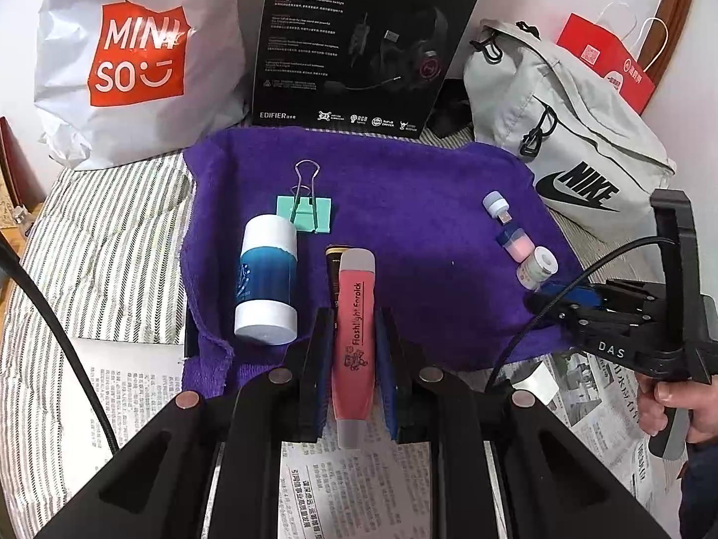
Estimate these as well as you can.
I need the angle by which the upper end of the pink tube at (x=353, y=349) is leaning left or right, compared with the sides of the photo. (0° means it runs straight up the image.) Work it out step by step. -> Ends: upper (x=357, y=248); lower (x=350, y=449)
Result: Right by 2 degrees
